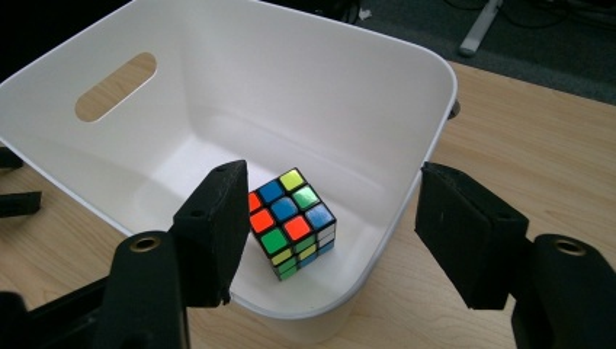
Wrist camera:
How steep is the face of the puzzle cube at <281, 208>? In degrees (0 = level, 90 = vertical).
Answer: 3 deg.
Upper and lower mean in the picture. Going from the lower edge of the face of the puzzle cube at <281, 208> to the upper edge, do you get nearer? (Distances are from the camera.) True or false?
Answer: False.
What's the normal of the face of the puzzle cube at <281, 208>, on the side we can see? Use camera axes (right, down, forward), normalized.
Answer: [-0.04, -0.51, -0.86]
